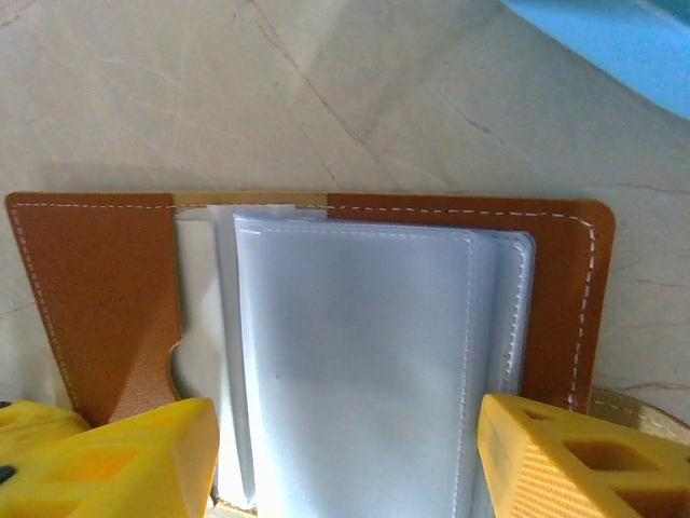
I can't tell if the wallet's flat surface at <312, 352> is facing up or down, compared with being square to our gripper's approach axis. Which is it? Up.
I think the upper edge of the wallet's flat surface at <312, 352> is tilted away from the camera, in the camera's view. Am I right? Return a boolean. False
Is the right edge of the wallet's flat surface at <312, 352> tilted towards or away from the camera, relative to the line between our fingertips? Towards.
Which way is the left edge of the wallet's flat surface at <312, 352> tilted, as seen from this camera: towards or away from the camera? Away.
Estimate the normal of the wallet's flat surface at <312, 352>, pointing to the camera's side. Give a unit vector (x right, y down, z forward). x=-0.34, y=0.24, z=-0.91
